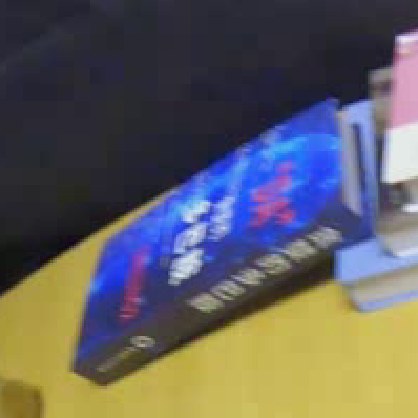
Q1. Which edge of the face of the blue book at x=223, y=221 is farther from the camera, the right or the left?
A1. The left edge

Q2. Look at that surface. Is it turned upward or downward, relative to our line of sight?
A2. Upward

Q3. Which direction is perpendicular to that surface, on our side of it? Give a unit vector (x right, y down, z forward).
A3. (-0.69, -0.61, -0.39)

